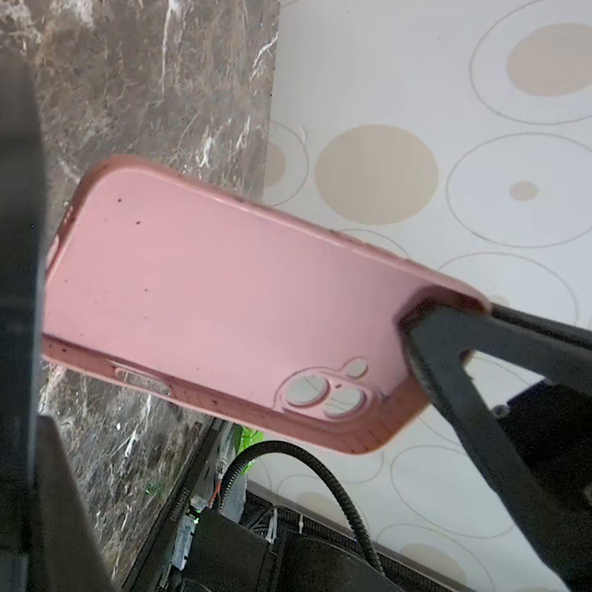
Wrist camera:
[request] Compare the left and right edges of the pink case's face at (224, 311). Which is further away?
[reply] right
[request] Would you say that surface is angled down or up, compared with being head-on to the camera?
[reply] down
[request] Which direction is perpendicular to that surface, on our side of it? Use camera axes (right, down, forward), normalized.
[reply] (0.47, 0.58, -0.67)
